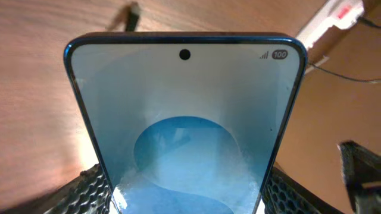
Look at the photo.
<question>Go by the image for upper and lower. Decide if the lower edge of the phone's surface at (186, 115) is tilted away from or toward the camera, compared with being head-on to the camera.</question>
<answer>away</answer>
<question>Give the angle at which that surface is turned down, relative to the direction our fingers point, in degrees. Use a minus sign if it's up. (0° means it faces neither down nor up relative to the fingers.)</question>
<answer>4</answer>
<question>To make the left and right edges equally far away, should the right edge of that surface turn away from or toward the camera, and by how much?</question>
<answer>turn it away from the camera by 1°</answer>
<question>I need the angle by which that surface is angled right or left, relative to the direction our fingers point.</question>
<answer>right by 1°</answer>
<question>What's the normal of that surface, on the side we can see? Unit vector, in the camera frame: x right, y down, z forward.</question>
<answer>(0.00, 0.50, -0.87)</answer>
